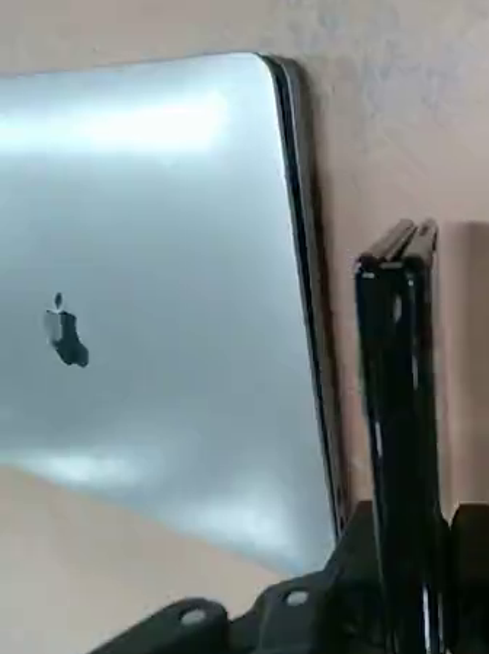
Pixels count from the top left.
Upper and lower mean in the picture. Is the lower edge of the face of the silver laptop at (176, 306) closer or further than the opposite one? further
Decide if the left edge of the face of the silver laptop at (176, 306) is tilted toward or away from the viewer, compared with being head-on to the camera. away
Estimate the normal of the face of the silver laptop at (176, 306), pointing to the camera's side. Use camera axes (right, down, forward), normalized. [-0.70, 0.30, -0.64]
